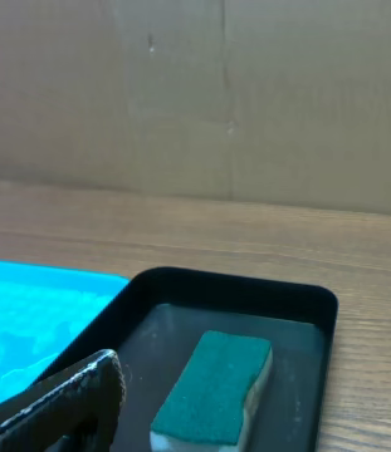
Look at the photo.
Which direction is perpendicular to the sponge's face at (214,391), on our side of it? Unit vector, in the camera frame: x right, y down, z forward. x=-0.06, y=-0.90, z=-0.44
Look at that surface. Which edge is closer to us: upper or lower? lower
